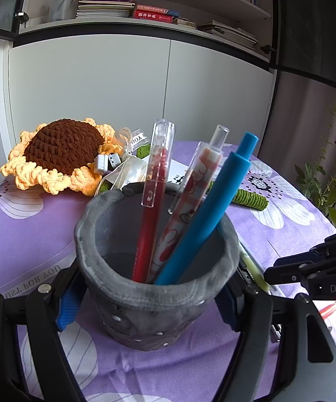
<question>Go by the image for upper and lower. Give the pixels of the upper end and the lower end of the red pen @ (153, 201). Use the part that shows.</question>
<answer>(166, 120) and (140, 282)</answer>
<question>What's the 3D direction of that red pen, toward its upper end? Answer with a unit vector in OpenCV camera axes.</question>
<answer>(0.16, -0.99, 0.01)</answer>
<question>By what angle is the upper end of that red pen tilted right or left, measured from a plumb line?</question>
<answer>4 degrees right.</answer>
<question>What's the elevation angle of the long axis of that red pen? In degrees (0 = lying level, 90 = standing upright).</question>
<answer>54 degrees.</answer>
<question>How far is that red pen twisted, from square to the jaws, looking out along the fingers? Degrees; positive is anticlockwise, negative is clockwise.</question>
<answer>-9</answer>
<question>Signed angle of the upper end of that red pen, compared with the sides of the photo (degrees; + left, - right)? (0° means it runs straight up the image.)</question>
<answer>-9</answer>
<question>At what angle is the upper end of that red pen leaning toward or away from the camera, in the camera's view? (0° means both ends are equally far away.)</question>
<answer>0 degrees.</answer>
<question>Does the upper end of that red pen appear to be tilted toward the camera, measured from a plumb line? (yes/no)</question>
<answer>No.</answer>
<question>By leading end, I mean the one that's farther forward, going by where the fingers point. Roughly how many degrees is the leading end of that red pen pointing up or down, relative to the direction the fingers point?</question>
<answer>75 degrees up.</answer>
